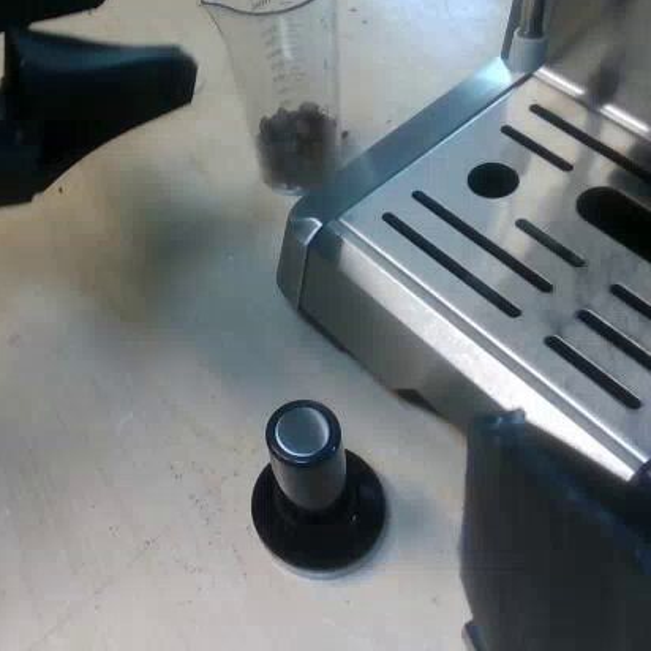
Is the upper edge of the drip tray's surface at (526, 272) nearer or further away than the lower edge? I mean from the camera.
further away

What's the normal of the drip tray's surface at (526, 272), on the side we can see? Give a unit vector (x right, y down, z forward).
[-0.07, -0.54, -0.84]

